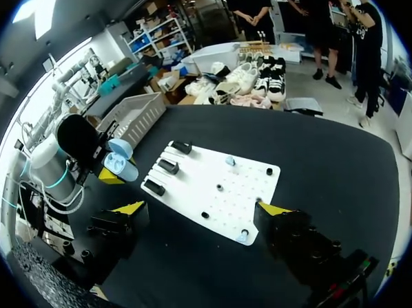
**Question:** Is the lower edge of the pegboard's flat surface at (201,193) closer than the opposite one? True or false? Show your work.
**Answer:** Normal (right, down, forward): (-0.33, -0.56, -0.76)
Result: True

